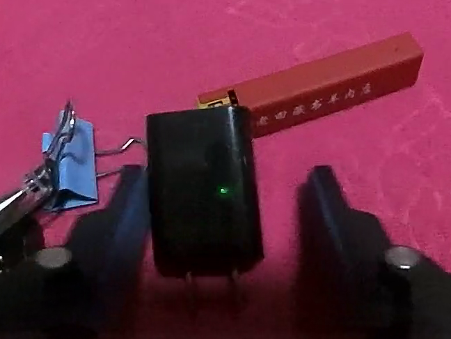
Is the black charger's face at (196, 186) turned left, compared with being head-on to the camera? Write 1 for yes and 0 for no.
1
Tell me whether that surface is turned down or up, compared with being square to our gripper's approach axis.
up
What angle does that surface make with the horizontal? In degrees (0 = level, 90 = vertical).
20°
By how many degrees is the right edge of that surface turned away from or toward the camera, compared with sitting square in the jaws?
toward the camera by 6°
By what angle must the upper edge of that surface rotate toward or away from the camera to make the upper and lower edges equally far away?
turn it toward the camera by 5°
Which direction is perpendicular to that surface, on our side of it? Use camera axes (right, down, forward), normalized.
[-0.10, -0.12, -0.99]
